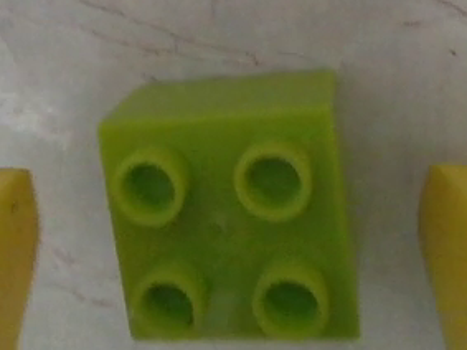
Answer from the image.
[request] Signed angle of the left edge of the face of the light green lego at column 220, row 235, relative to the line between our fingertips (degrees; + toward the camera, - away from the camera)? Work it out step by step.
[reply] Normal (right, down, forward): x=-0.19, y=0.37, z=-0.91
Line between the fingertips: x=1.00, y=-0.01, z=0.01
Result: -12
